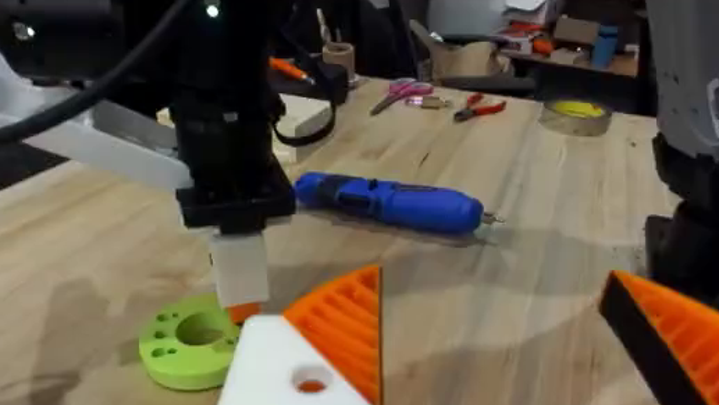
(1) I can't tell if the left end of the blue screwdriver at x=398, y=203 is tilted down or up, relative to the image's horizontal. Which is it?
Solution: Up
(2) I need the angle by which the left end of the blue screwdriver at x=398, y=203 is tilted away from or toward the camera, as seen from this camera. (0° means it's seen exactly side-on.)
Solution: 16 deg away
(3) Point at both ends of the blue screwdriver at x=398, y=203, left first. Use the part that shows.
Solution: x=295, y=185 and x=502, y=222
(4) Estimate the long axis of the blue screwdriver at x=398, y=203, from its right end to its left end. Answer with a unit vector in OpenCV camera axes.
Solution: (-0.93, -0.17, 0.34)
